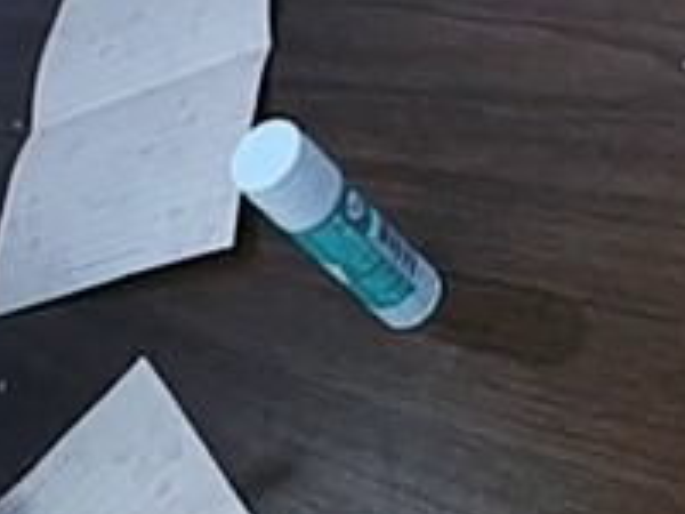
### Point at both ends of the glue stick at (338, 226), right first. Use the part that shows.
(431, 314) and (244, 139)

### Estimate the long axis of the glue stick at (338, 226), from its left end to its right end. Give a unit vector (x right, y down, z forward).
(0.53, 0.48, 0.70)

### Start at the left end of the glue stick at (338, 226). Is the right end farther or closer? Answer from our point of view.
farther

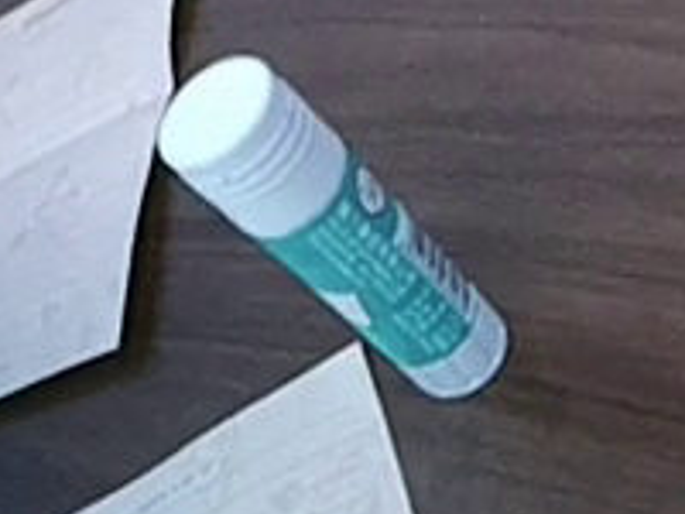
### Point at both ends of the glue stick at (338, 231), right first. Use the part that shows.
(486, 383) and (184, 86)

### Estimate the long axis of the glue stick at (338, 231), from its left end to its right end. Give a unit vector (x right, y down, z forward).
(0.54, 0.54, 0.65)

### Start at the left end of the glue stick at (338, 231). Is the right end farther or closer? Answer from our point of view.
farther

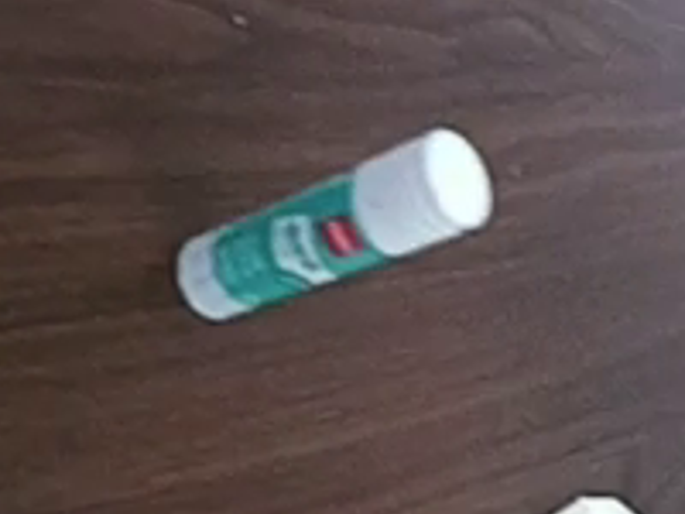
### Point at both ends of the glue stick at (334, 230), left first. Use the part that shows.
(180, 289) and (487, 170)

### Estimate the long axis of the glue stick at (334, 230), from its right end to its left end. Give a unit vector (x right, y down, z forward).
(-0.74, 0.27, 0.61)

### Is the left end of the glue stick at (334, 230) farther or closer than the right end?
farther

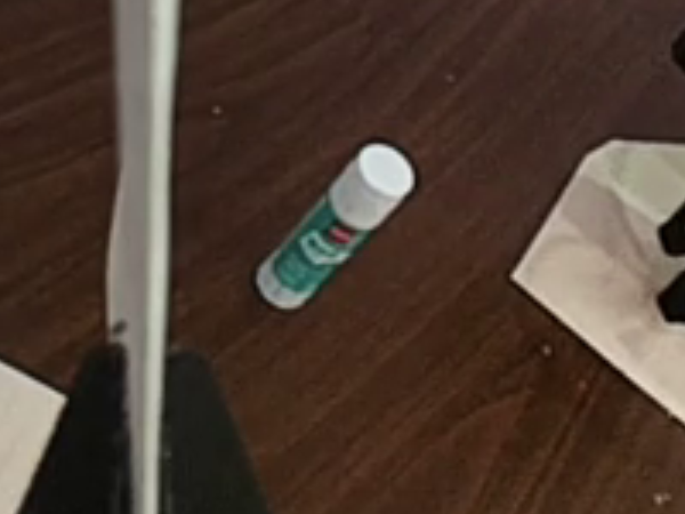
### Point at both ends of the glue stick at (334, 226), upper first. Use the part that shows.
(400, 152) and (268, 299)

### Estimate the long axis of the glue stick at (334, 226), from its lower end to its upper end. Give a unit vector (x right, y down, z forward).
(0.48, -0.52, -0.71)

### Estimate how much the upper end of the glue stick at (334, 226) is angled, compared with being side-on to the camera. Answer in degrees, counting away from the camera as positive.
-45

